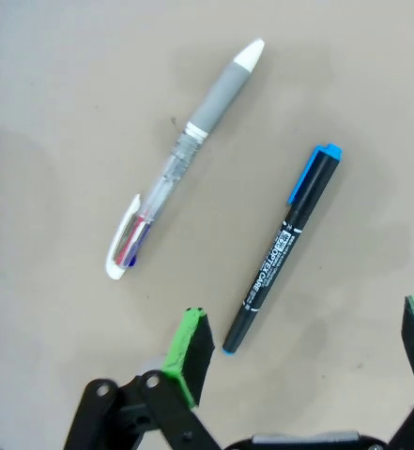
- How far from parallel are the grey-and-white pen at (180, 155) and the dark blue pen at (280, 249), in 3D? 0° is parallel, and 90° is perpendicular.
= 11 degrees.
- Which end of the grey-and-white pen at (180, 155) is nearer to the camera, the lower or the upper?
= Upper.
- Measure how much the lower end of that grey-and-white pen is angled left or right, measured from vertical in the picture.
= 33 degrees left.
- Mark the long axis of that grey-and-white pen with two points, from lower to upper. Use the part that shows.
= (110, 276) and (264, 42)
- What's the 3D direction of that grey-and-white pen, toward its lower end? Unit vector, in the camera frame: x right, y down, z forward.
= x=-0.54, y=0.79, z=0.31
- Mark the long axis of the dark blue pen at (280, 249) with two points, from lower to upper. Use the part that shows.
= (229, 354) and (332, 144)
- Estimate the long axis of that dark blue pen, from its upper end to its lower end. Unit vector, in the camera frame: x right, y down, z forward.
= x=-0.36, y=0.88, z=0.32
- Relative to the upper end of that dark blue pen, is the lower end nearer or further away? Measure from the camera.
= Further away.
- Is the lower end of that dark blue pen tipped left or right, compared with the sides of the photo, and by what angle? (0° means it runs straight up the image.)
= 26 degrees left.
